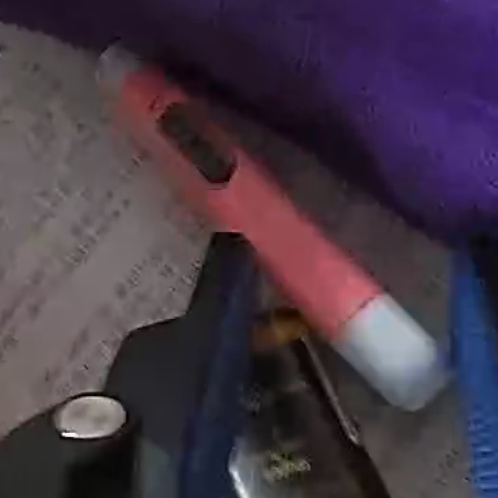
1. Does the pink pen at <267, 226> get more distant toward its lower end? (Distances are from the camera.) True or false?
false
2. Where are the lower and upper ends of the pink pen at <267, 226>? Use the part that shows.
<437, 391> and <103, 53>
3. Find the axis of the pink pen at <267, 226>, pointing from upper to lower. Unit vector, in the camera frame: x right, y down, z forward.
(0.61, 0.64, -0.47)
